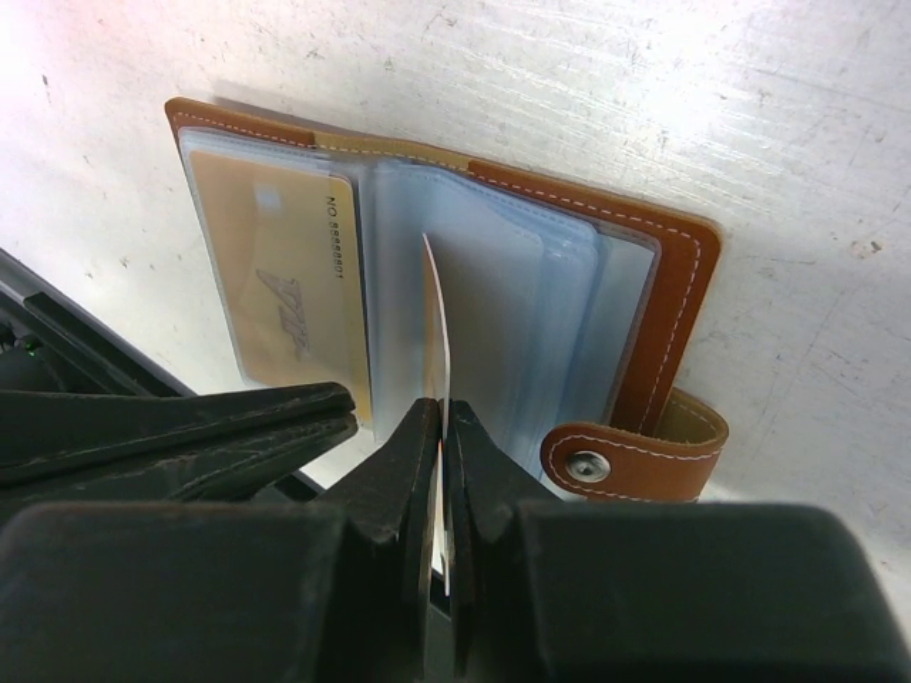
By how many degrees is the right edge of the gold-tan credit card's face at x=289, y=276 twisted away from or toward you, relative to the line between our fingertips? 24° toward.
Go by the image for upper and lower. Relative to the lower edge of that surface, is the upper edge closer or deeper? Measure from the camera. Closer.
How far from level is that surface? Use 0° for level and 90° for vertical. 10°.
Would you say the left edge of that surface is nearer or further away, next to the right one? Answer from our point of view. Further away.
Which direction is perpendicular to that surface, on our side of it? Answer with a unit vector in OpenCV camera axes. [-0.40, 0.55, -0.73]
